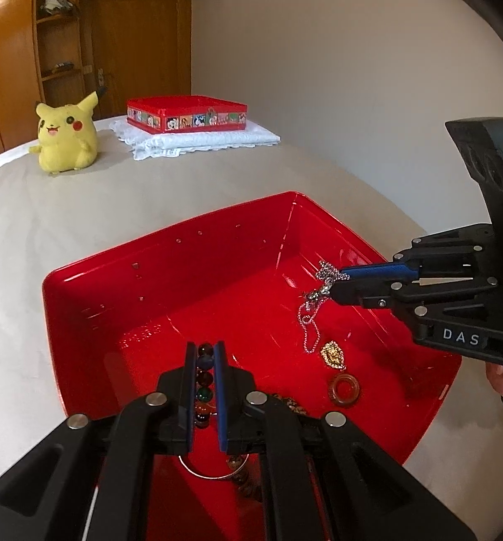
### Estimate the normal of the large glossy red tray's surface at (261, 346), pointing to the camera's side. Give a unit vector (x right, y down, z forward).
[0.16, -0.68, -0.72]

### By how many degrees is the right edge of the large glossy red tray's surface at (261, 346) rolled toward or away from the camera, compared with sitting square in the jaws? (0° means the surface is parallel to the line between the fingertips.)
0 deg

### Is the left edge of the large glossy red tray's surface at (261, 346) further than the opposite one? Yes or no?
no

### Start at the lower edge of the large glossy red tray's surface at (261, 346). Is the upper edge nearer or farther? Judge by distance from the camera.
farther

